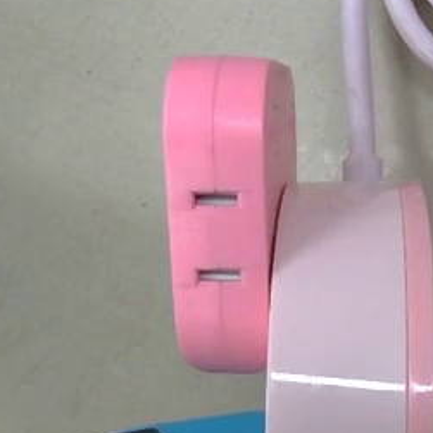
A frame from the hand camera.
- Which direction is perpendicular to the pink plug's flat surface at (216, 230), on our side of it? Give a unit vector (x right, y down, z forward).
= [-0.15, 0.15, -0.98]
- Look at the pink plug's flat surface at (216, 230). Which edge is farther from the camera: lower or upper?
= the lower edge
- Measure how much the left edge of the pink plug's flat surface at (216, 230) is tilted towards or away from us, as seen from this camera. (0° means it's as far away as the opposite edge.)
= away from us by 9 deg
